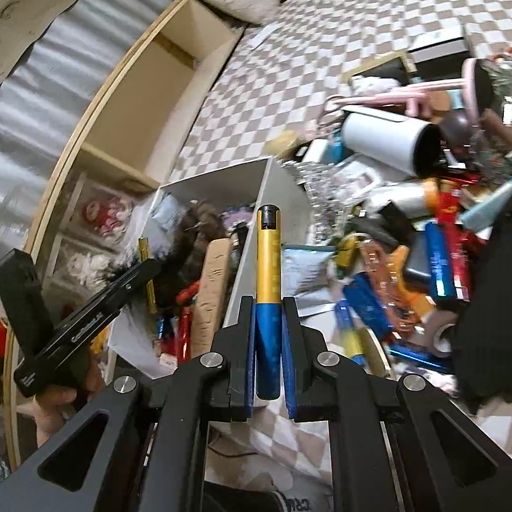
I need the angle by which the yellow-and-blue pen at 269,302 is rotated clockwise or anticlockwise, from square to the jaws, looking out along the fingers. 1 deg clockwise
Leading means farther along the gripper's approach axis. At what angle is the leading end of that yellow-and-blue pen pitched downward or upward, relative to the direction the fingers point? 56 deg up
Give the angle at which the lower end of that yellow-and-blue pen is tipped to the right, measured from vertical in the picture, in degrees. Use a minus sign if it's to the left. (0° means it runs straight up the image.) -1
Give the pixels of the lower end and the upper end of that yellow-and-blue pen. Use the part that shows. 267,399 and 271,205
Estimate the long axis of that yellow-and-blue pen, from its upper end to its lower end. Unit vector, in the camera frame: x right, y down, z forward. x=-0.03, y=0.97, z=-0.25
